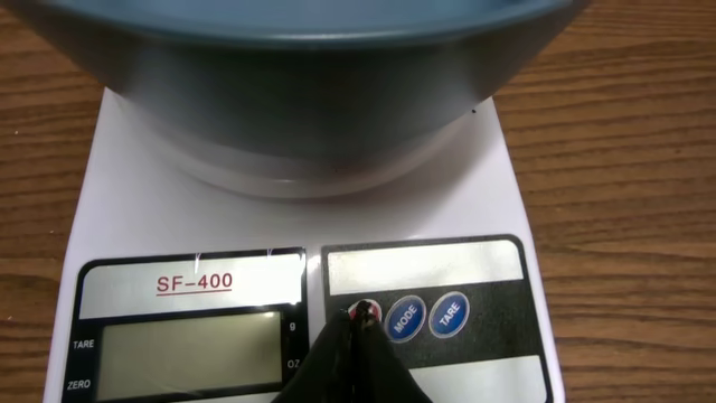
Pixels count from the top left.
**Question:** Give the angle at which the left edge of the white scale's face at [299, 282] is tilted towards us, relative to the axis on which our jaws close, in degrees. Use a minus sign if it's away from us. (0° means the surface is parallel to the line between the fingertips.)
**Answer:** 5

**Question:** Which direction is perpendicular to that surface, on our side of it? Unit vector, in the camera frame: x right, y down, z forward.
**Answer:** x=0.09, y=-0.32, z=-0.95

